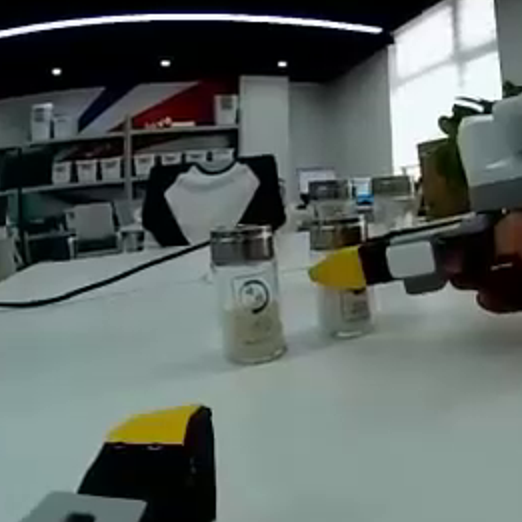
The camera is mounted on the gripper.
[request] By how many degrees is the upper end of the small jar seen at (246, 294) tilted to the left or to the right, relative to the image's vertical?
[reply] 8° left
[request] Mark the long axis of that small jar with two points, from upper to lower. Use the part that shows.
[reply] (239, 225) and (257, 363)
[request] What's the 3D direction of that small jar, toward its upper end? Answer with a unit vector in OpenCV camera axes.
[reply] [-0.10, -0.99, -0.06]
